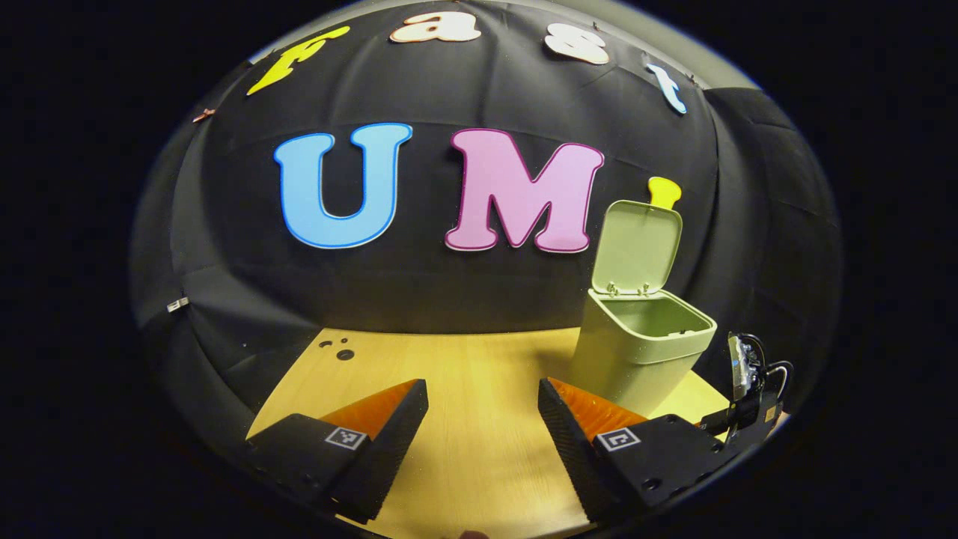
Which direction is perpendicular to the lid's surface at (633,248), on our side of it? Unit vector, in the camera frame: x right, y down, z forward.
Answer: (-0.03, 0.32, -0.95)
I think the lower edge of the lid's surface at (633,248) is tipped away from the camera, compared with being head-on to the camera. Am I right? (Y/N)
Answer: Y
